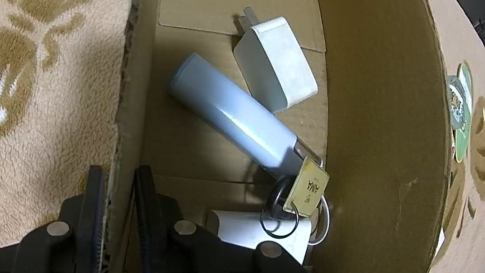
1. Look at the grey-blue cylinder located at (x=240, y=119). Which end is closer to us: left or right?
left
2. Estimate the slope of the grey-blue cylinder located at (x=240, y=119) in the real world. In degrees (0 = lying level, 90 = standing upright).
5 degrees
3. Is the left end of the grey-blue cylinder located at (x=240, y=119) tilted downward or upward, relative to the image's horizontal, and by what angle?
up by 39 degrees
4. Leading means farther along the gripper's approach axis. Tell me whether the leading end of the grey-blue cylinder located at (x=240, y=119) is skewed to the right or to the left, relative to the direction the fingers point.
left
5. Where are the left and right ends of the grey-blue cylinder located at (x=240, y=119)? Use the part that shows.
(x=177, y=70) and (x=300, y=169)
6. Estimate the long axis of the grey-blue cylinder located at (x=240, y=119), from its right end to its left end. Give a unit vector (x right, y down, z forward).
x=-0.77, y=-0.60, z=-0.24
